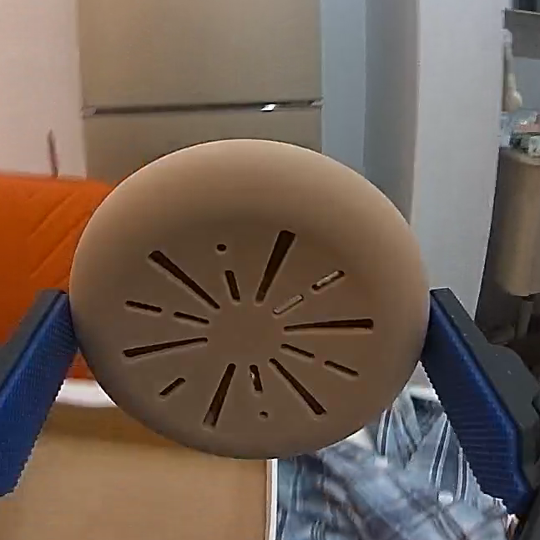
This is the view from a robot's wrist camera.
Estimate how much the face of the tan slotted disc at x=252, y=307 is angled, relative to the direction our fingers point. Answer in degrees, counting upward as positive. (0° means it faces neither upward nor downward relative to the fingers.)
5
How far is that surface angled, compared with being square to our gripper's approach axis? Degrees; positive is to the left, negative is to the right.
4
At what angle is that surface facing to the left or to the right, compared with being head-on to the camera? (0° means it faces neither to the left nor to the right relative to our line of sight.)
left by 4°
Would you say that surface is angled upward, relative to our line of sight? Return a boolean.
false
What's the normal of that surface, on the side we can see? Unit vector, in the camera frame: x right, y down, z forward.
[-0.02, 0.39, -0.92]
